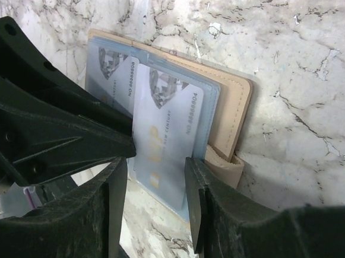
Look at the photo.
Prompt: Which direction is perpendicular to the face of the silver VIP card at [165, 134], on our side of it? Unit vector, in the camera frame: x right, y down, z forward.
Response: x=-0.66, y=0.25, z=-0.71

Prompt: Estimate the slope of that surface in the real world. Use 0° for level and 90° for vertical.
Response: 7°

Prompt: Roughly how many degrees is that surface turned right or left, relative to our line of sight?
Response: left by 45°

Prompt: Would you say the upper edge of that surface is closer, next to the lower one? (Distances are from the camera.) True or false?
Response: true

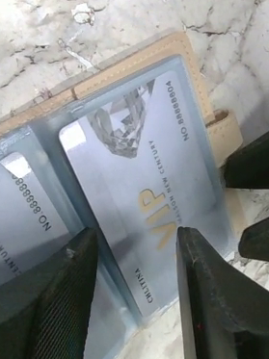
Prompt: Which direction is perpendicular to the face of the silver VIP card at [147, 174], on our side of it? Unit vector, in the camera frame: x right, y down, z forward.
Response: x=0.63, y=0.11, z=-0.77

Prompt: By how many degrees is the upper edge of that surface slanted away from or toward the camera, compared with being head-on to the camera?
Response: toward by 8°

